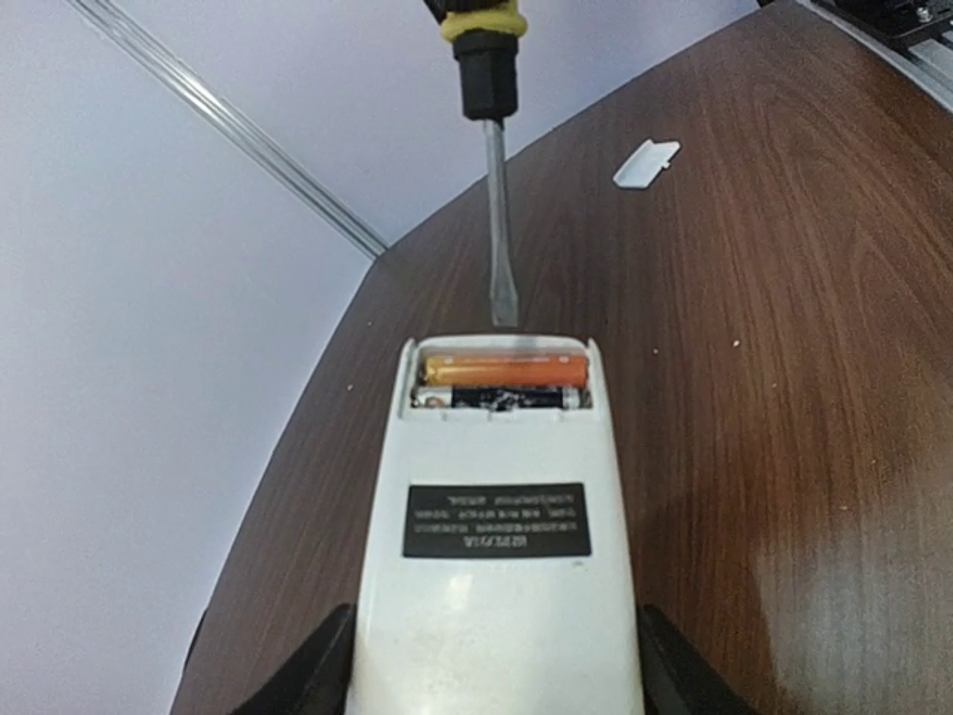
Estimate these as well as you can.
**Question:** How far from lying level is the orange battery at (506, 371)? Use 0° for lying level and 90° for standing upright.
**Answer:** 41°

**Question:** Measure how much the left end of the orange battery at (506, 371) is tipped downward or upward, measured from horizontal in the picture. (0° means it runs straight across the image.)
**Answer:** 1° up

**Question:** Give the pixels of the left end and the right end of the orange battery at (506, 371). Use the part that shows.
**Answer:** (425, 370) and (587, 372)

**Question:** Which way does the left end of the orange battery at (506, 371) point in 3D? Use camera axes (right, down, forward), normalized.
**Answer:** (-1.00, -0.01, 0.05)

